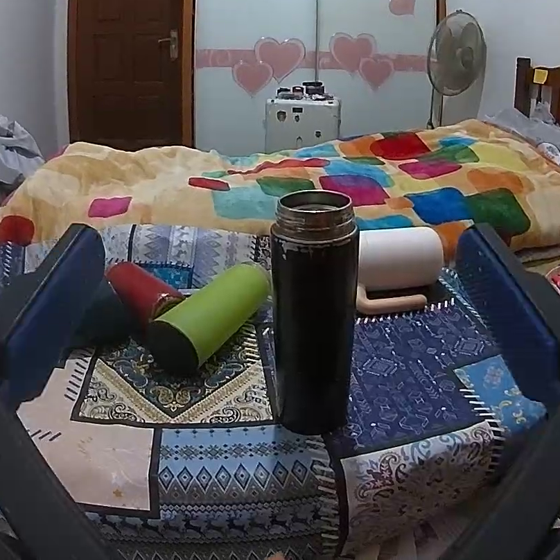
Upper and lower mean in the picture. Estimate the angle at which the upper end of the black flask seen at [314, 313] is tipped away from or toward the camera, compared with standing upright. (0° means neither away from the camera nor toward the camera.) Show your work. Ends: upper [314, 190]; lower [311, 435]
Axis, lower to upper (right, down, forward): x=-0.02, y=-0.90, z=-0.44
Up: x=0.01, y=-0.88, z=-0.48
Result: away from the camera by 2 deg
